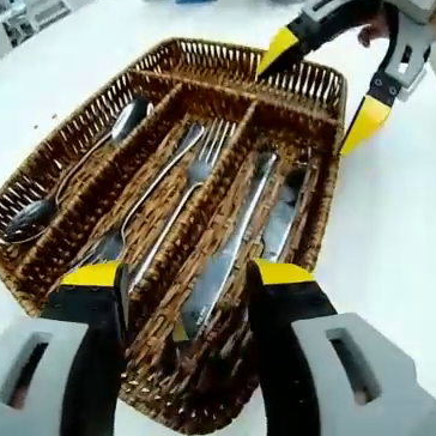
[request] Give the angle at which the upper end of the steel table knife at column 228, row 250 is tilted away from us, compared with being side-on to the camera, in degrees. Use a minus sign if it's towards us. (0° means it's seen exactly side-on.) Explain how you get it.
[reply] Ends: upper column 270, row 151; lower column 177, row 342
Axis, lower to upper (right, down, forward): x=0.41, y=-0.83, z=0.39
Result: 21
